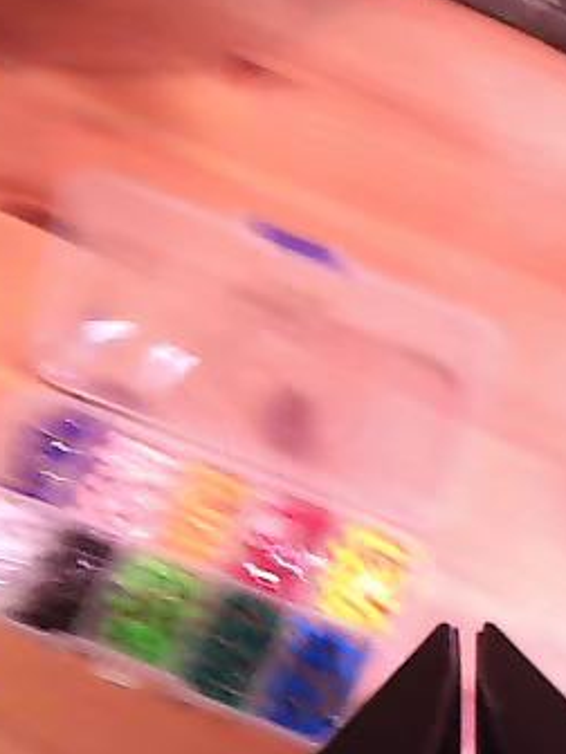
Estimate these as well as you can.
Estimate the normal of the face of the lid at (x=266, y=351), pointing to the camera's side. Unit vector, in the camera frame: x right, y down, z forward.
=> (-0.07, -0.44, -0.90)
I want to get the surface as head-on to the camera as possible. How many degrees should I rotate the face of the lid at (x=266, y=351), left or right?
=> turn it 6° right
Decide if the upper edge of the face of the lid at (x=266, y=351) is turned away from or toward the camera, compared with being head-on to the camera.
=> away from the camera
